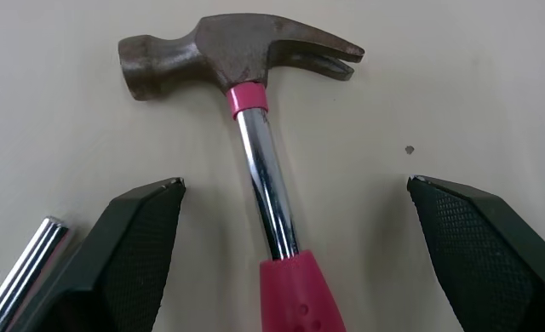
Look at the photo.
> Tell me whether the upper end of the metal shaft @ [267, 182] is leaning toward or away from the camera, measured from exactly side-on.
away
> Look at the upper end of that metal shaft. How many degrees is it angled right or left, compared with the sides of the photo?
15 degrees left
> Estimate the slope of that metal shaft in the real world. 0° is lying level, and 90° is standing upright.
3 degrees
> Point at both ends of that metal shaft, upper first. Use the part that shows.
[247, 109] and [287, 257]
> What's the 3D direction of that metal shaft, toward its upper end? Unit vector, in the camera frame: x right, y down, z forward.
x=-0.26, y=-0.94, z=0.21
